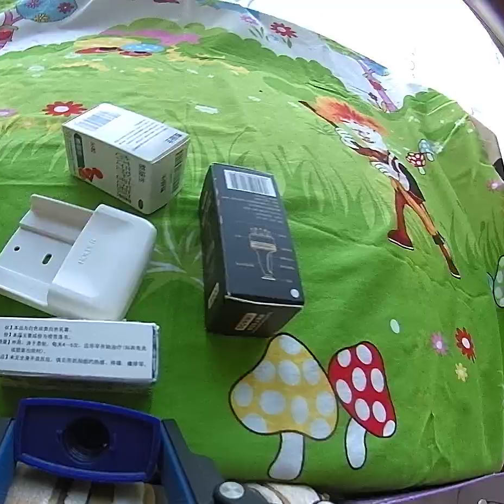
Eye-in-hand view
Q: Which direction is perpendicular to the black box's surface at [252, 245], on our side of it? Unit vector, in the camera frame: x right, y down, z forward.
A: x=0.33, y=-0.57, z=-0.75
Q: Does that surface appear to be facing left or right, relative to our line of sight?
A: Right.
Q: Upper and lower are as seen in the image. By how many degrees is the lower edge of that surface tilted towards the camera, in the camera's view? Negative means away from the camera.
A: 38
